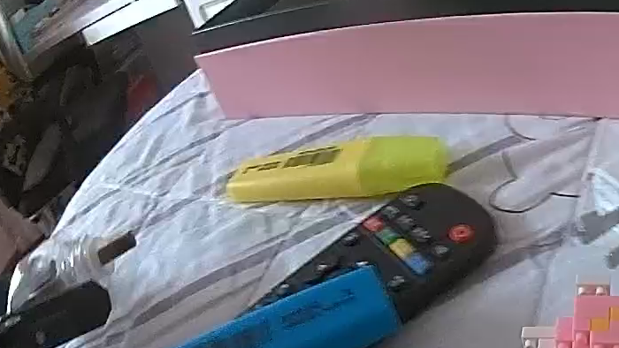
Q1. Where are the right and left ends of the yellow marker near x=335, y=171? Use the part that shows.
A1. x=447, y=156 and x=225, y=188

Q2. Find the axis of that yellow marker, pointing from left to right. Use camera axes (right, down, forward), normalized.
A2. x=0.82, y=-0.10, z=-0.57

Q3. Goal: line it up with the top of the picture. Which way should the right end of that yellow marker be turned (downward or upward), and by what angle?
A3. Turn it 8 degrees down.

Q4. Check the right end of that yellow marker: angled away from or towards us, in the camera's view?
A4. Towards.

